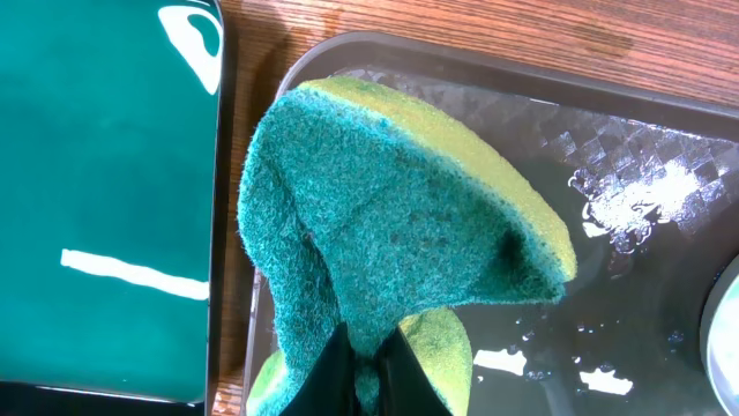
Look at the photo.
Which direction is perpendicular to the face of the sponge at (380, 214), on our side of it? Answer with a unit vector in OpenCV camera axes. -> [-0.21, 0.31, -0.93]
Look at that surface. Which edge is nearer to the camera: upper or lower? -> The upper edge.
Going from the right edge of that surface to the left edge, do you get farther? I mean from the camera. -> Yes.
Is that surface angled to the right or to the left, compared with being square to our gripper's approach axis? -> To the left.
